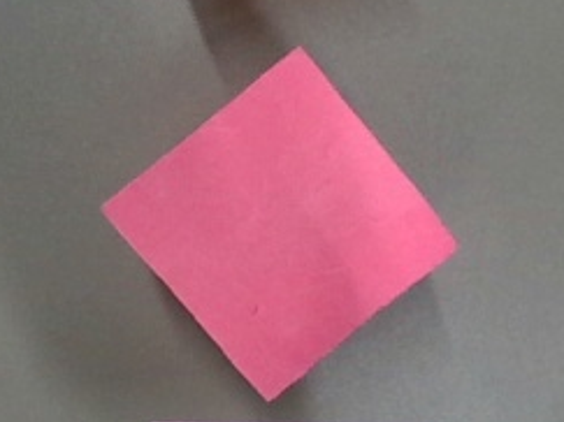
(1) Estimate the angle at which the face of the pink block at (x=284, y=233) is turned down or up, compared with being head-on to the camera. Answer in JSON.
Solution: {"direction": "down", "degrees": 5}
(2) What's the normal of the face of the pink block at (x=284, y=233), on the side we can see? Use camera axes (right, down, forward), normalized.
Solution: (0.03, 0.06, -1.00)
